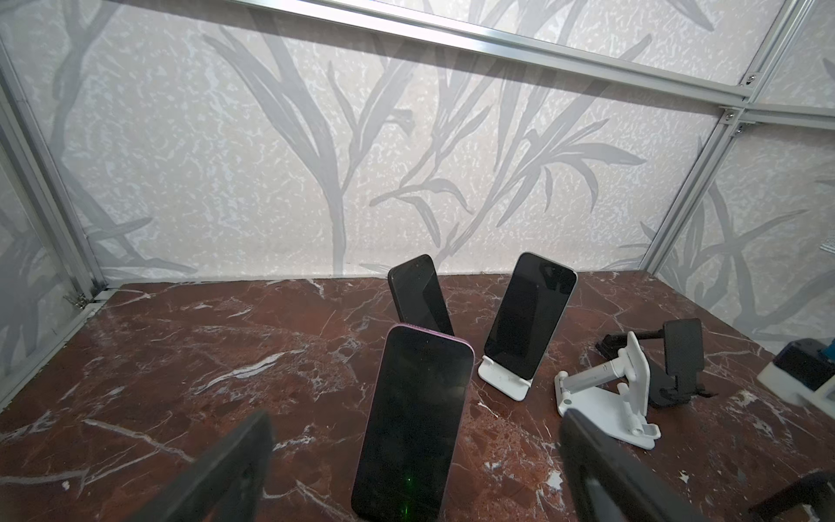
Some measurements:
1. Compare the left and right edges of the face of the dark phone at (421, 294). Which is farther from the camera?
the right edge
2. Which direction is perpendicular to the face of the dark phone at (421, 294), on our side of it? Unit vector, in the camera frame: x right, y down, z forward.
[0.71, -0.14, -0.69]
